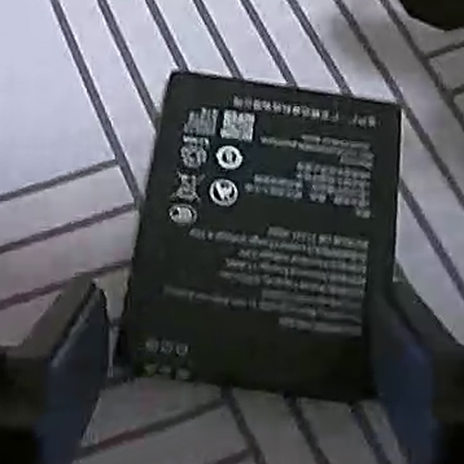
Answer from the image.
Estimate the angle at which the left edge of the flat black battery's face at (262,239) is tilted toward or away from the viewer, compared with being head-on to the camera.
toward the viewer by 5 degrees
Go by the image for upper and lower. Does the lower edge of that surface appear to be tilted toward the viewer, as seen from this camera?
yes
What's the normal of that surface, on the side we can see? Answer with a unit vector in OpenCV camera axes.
x=0.05, y=-0.43, z=-0.90
